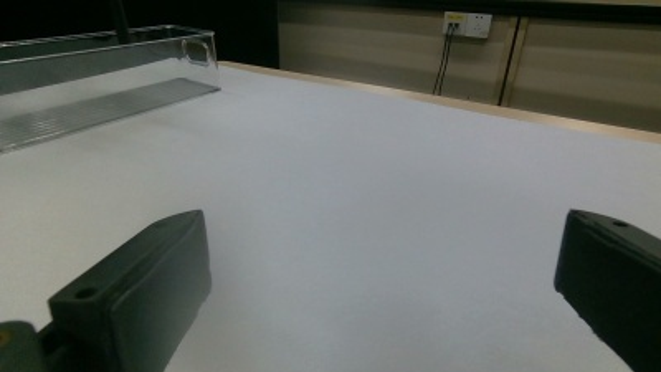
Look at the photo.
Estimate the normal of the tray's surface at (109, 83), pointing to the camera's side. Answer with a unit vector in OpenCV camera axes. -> x=0.79, y=0.35, z=-0.49
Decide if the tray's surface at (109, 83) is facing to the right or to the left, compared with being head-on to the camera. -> Right.
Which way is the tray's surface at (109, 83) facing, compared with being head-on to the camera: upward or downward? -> Down.
